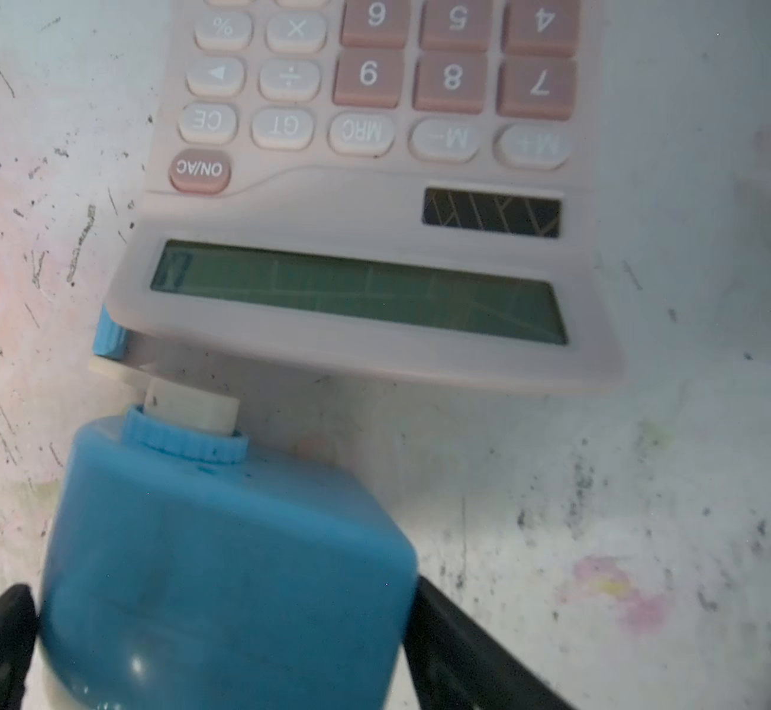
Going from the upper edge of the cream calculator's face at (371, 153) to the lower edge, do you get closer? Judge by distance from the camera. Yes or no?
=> Yes
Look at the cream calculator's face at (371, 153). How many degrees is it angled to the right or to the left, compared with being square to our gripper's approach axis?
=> 10 degrees to the left
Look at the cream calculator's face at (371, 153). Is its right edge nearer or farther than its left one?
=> Farther
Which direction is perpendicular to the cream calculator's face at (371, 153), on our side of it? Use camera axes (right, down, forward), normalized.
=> (0.27, -0.18, -0.95)
